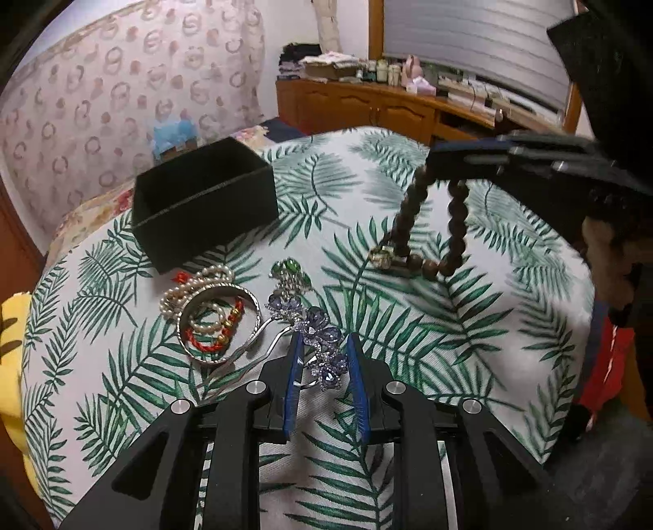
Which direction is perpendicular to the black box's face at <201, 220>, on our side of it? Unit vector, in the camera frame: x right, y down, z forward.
[0.58, 0.62, -0.53]
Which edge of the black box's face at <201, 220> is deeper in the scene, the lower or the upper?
Lower.
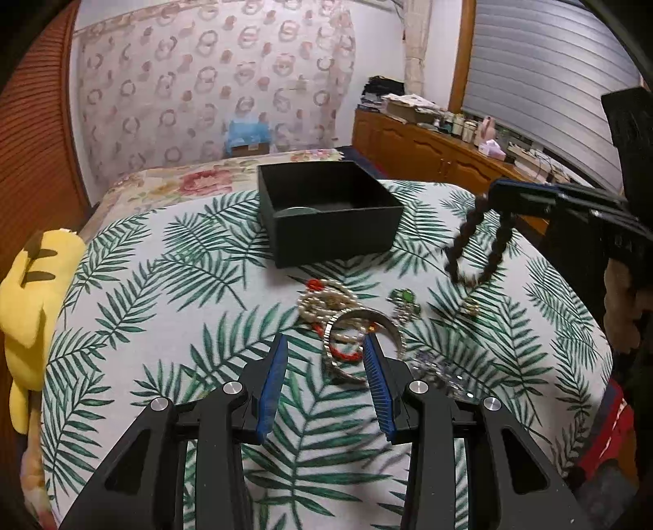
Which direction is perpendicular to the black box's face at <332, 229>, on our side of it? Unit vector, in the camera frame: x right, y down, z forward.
[0.33, 0.67, -0.67]
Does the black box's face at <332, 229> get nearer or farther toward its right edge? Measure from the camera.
Farther.
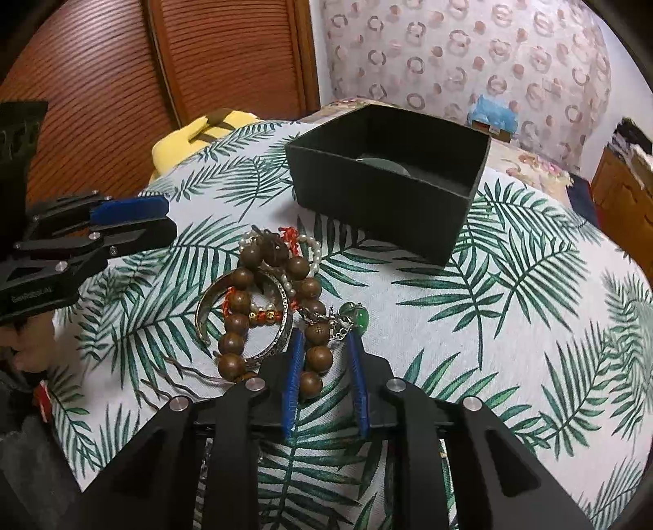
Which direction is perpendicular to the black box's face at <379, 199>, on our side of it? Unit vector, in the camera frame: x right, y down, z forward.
[-0.59, 0.67, -0.45]
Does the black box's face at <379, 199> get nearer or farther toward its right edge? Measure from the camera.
Nearer.
